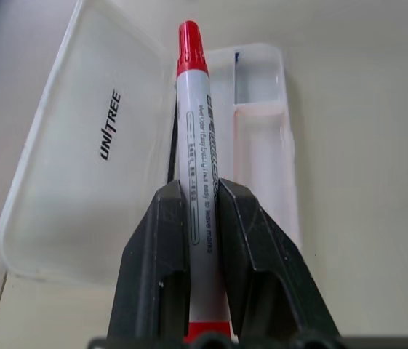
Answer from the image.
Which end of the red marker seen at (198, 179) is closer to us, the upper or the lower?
lower
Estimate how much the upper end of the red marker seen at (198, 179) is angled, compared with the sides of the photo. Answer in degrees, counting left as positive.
3
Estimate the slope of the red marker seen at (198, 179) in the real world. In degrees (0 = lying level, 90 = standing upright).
2°
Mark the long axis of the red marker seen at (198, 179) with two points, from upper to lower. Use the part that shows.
(189, 21) and (207, 340)
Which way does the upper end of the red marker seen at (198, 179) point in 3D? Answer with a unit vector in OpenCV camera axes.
[-0.06, -0.91, 0.40]
